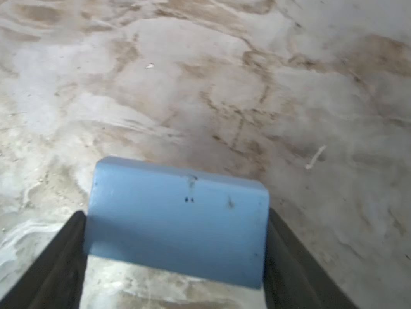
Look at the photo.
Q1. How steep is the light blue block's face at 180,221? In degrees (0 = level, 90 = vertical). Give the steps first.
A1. Normal (right, down, forward): x=0.06, y=0.12, z=-0.99
Up: x=0.14, y=0.19, z=-0.97
Result: 6 degrees

